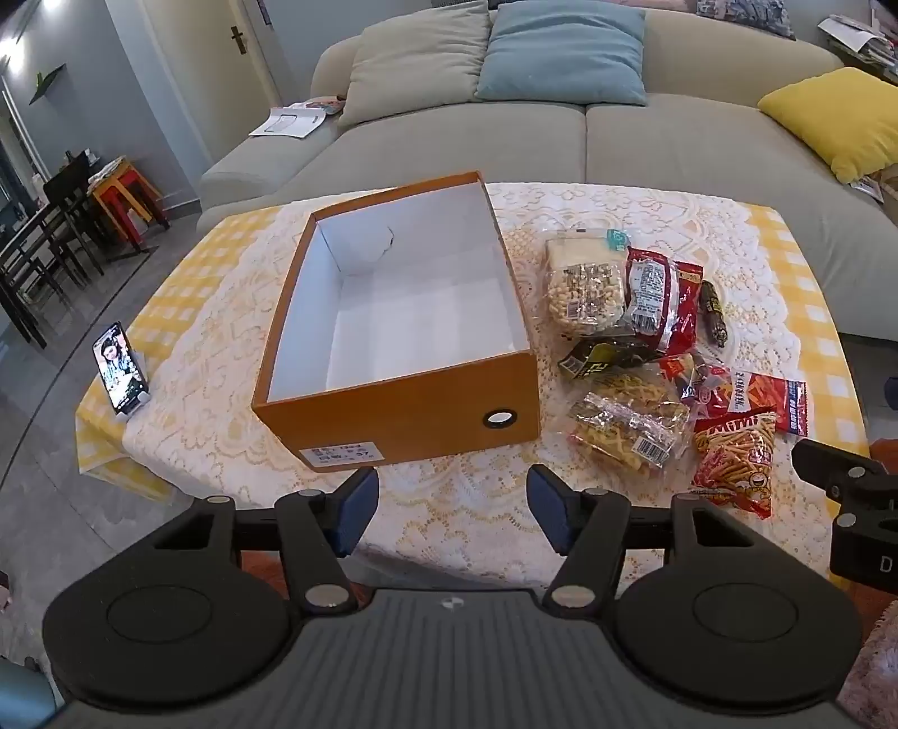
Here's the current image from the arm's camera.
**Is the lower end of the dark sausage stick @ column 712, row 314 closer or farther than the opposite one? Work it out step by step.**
Ends: lower column 718, row 348; upper column 705, row 279
Axis, upper to lower (right, down, forward): (-0.22, 0.84, -0.50)
Result: closer

